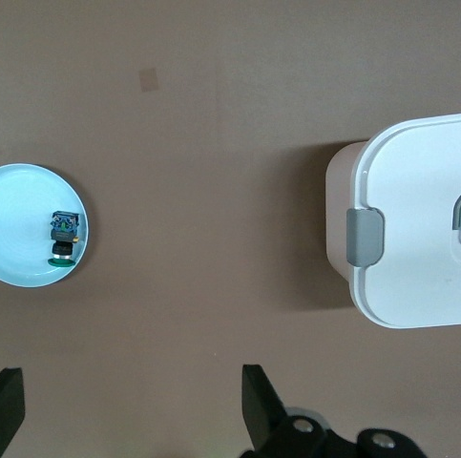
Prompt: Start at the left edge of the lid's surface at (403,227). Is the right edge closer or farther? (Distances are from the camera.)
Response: Farther

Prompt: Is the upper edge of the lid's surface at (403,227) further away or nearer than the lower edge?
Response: Nearer

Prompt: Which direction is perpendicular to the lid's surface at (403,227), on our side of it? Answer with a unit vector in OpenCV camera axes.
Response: x=0.18, y=0.20, z=-0.96

